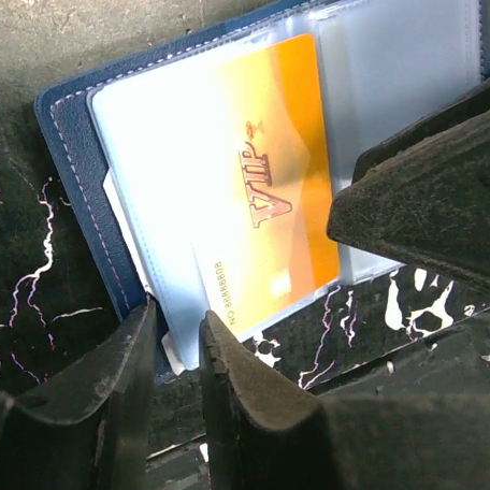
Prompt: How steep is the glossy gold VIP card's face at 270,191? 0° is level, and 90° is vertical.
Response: 2°

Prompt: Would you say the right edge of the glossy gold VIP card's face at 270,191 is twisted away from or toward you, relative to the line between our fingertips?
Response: away

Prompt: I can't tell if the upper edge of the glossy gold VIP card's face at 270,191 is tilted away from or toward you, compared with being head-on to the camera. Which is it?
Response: toward

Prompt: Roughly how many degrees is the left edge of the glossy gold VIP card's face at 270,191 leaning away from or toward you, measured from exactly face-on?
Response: 31° toward

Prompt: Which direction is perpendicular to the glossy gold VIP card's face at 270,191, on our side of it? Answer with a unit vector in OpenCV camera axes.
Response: [0.46, 0.29, -0.84]

